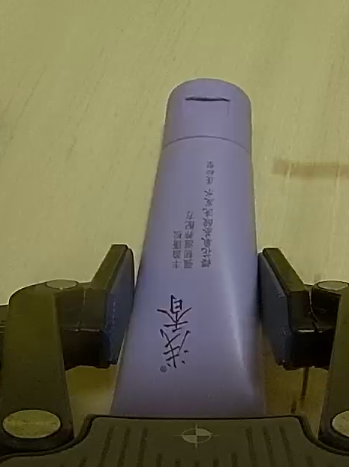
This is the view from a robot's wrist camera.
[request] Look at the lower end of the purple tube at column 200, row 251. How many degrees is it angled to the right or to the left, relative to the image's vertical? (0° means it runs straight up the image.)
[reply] to the left by 5 deg
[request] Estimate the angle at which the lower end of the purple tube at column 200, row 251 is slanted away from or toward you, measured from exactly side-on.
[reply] toward me by 37 deg
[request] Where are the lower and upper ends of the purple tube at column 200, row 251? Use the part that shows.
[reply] column 186, row 422 and column 214, row 79
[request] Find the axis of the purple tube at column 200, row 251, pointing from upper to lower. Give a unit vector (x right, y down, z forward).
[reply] (-0.10, 0.82, -0.57)
